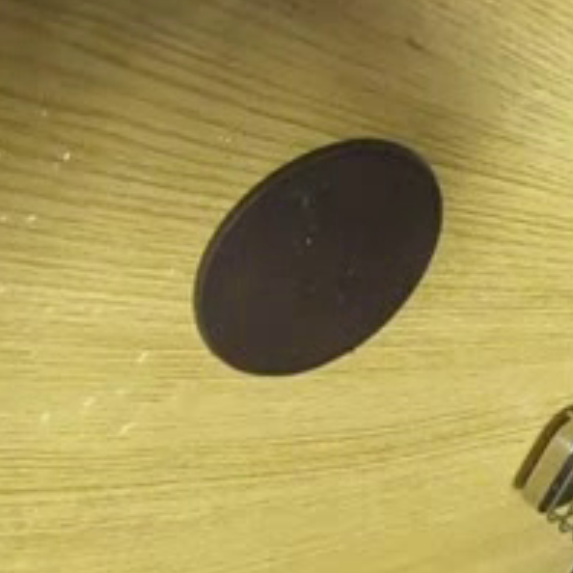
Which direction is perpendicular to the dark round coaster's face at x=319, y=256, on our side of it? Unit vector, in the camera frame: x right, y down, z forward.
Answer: x=0.54, y=0.62, z=-0.57
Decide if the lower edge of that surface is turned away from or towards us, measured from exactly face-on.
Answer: away from us
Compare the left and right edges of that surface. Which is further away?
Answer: the right edge
